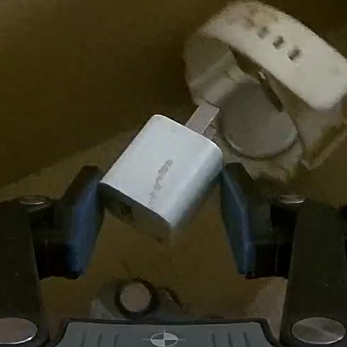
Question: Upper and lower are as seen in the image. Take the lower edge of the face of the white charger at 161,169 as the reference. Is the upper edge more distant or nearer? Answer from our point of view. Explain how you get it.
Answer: Normal (right, down, forward): x=-0.06, y=-0.44, z=-0.89
Result: more distant

